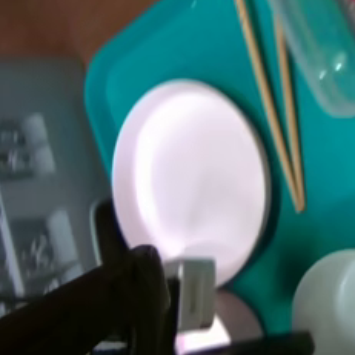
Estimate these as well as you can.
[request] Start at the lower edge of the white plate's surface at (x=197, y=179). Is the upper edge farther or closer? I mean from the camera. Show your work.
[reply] Normal (right, down, forward): [-0.73, 0.13, -0.67]
Result: closer
